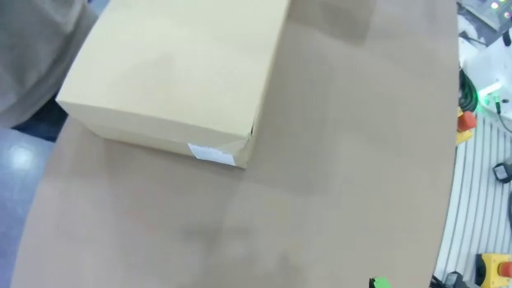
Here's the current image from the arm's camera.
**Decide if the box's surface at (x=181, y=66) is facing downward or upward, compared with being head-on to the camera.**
upward

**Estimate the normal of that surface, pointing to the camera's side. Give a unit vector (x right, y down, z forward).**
[0.09, -0.32, -0.94]

